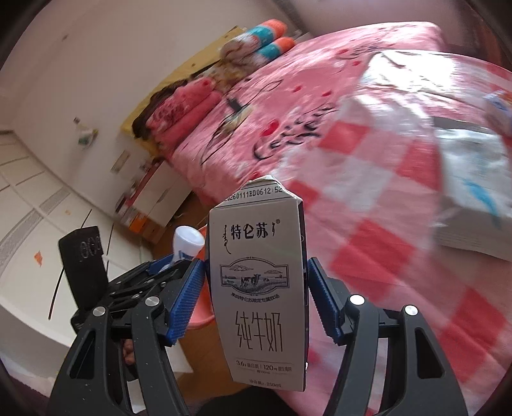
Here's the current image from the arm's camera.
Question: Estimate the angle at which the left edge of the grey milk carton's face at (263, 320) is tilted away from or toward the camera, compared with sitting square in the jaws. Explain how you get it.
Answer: Normal (right, down, forward): x=-0.29, y=-0.11, z=-0.95
Line between the fingertips: x=1.00, y=0.00, z=-0.01
Result: 16 degrees away

